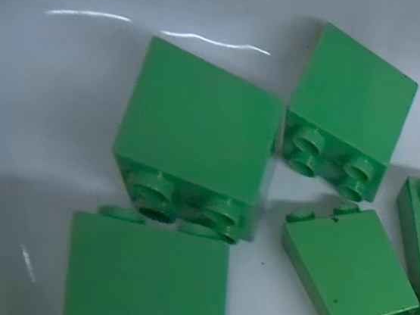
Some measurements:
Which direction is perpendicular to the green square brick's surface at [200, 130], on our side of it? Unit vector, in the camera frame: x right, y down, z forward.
(0.04, -0.42, -0.91)
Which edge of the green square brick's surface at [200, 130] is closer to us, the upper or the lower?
The lower edge
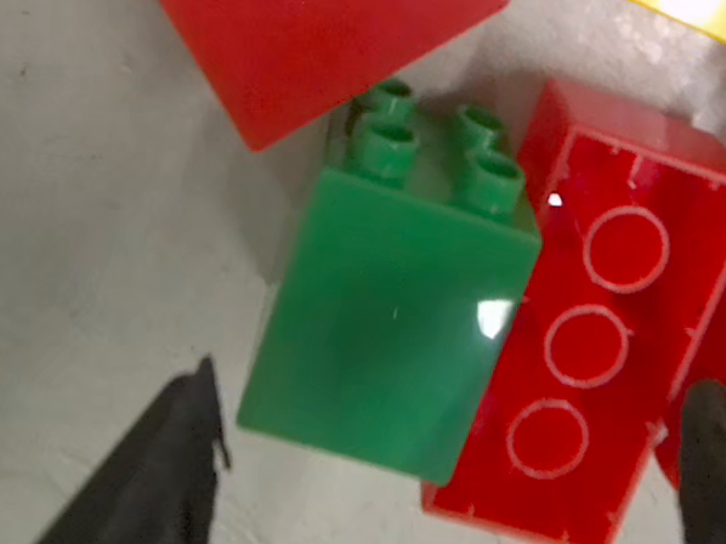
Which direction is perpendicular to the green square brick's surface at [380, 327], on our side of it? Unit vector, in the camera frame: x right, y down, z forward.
(0.00, 0.54, -0.84)
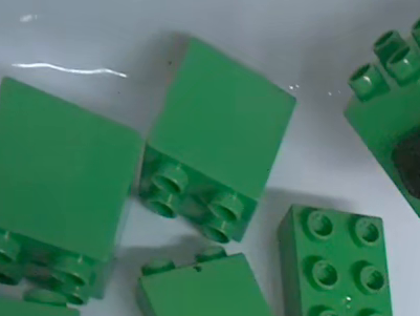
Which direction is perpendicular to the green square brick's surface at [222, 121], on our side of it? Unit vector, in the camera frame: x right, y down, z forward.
(0.19, -0.45, -0.87)
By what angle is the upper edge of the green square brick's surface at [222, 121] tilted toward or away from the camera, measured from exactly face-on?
29° away from the camera
